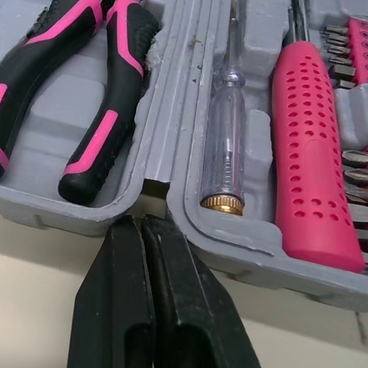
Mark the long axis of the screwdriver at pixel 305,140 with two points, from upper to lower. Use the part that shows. 291,0 and 318,270
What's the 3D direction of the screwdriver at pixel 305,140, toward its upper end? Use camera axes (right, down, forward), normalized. x=0.11, y=-0.83, z=0.54
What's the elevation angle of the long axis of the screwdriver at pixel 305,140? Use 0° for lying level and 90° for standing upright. 4°
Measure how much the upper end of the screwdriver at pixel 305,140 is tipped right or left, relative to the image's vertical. 6° left
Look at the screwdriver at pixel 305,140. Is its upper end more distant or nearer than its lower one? more distant
